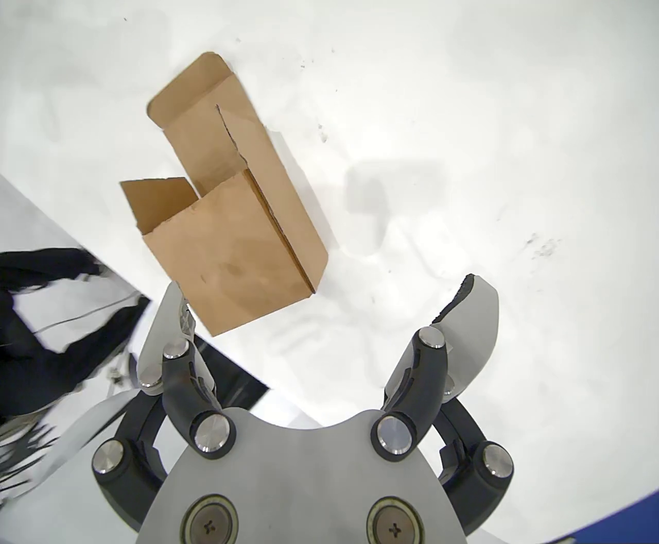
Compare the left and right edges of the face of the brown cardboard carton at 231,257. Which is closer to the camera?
Right.
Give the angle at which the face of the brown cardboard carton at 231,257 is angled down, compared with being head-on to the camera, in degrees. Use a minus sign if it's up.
19
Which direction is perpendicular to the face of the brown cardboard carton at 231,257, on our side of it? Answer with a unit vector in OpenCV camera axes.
(-0.10, 0.35, -0.93)
